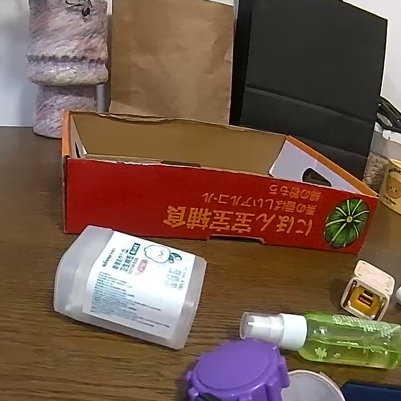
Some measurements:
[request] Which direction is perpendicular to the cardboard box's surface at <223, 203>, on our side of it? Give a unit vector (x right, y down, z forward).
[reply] [0.27, 0.44, -0.85]
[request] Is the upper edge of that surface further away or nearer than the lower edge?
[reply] nearer
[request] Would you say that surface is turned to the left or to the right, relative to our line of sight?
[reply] to the right
